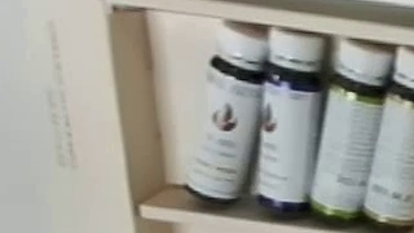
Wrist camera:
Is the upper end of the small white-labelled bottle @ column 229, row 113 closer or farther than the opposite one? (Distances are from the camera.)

closer

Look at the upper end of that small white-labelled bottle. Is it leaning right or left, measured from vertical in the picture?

right

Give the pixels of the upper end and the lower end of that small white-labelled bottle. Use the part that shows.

column 246, row 22 and column 213, row 202

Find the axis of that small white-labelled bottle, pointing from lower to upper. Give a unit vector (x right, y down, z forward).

x=0.21, y=-0.94, z=-0.29

